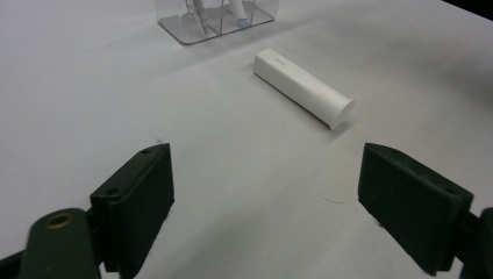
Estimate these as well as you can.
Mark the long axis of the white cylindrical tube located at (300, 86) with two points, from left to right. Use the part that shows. (256, 55) and (346, 117)
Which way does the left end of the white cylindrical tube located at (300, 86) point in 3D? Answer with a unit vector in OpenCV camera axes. [-0.65, -0.61, 0.44]
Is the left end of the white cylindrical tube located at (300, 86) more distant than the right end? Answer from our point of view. yep
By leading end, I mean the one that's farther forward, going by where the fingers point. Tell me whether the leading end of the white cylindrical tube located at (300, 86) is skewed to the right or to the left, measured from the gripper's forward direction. left
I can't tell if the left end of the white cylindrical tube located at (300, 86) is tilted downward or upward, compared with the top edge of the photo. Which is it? up
